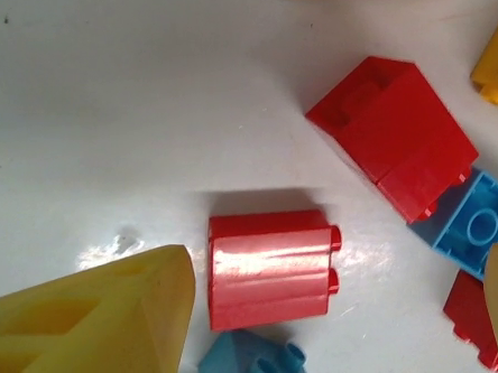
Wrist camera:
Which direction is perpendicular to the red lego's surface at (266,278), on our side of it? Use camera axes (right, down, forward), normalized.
[0.14, 0.31, -0.94]
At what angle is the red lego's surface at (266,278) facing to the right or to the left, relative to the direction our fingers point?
20° right
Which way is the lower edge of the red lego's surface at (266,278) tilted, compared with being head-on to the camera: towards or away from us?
Away
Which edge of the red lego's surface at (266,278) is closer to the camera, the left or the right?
Left
